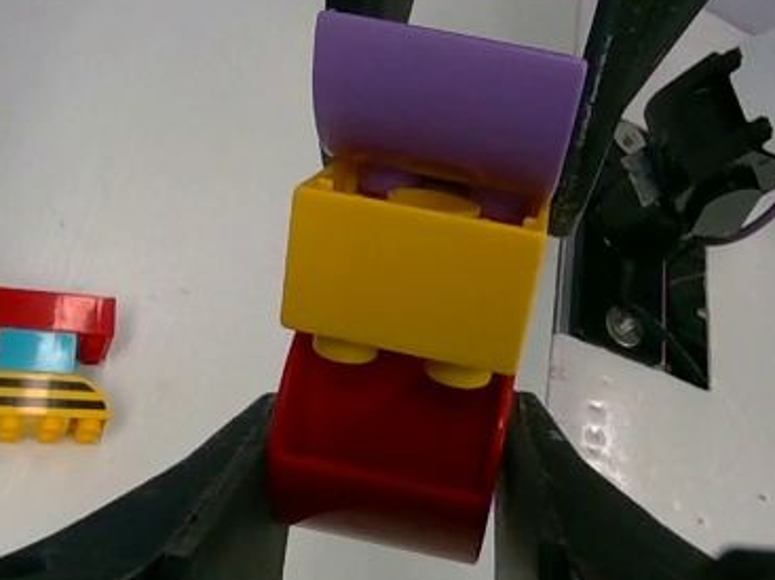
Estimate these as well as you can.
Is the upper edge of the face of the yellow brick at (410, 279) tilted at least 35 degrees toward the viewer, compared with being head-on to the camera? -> no
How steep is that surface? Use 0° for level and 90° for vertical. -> 55 degrees
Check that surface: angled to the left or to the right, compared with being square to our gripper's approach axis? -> left
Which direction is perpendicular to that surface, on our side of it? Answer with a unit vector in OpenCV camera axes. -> x=-0.15, y=0.31, z=-0.94
